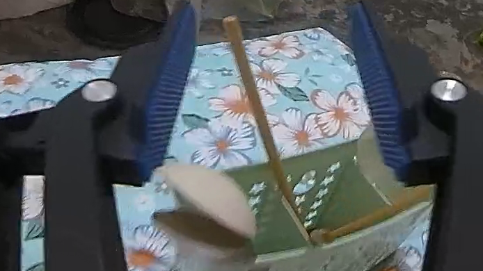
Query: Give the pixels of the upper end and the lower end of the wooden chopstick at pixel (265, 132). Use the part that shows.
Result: (228, 17) and (306, 243)
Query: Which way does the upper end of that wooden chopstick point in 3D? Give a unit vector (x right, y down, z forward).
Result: (-0.28, -0.82, -0.51)
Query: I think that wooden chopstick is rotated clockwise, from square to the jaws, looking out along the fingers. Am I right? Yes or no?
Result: no
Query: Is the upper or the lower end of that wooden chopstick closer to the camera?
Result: upper
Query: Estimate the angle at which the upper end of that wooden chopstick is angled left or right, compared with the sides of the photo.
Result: left by 19°
